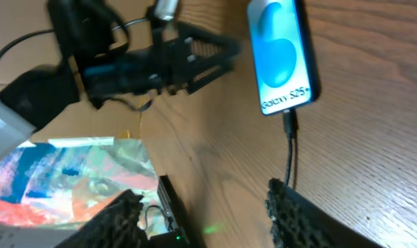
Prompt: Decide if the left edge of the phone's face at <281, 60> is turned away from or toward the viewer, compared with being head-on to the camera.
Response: away

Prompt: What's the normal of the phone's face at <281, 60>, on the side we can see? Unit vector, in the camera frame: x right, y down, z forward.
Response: x=-0.88, y=0.02, z=-0.48

